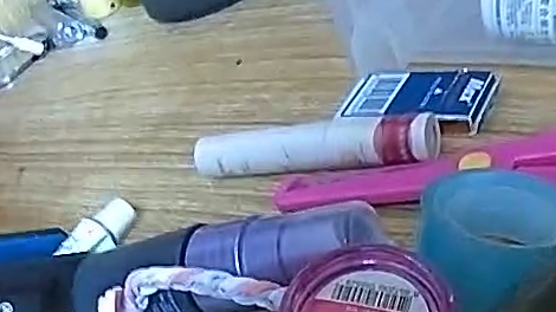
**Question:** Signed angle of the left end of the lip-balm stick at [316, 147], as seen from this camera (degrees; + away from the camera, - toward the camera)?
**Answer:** 30

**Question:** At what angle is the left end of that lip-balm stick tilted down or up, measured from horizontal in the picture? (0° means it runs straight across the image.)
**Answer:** Down by 5 degrees

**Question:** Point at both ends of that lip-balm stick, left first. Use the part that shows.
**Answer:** [194, 159] and [440, 138]

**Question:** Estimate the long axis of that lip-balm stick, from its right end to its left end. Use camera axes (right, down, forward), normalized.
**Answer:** (-0.84, 0.07, 0.54)

